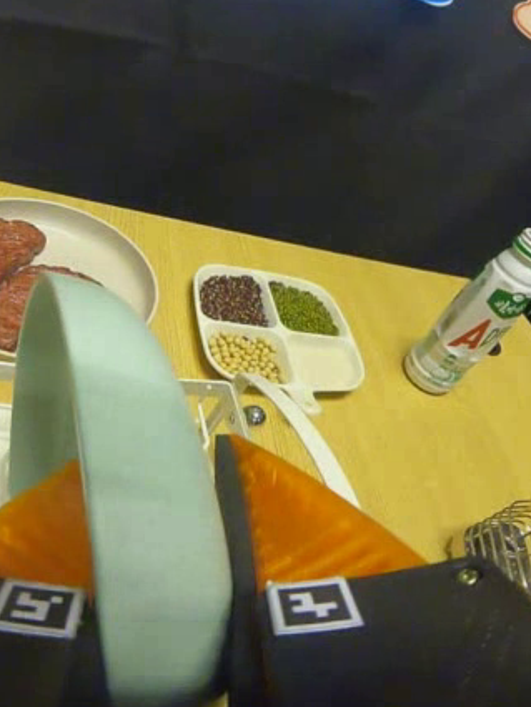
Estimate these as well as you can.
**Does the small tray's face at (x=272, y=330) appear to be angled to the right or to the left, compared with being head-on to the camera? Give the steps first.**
Normal (right, down, forward): (0.38, -0.64, -0.67)
Result: right

